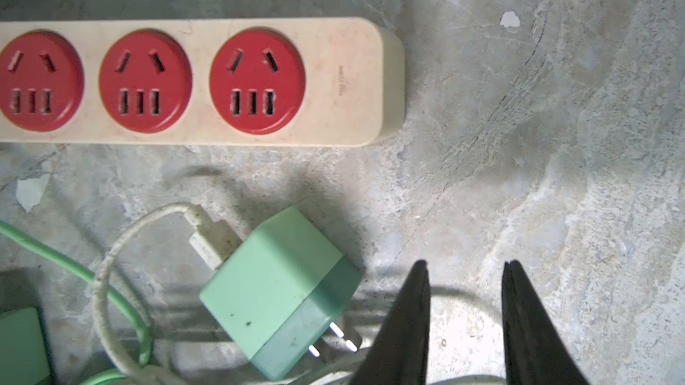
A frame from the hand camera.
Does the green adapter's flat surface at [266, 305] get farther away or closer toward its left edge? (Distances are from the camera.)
Farther away.
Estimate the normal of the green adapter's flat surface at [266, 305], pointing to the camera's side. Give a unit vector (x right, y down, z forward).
(-0.41, 0.20, -0.89)
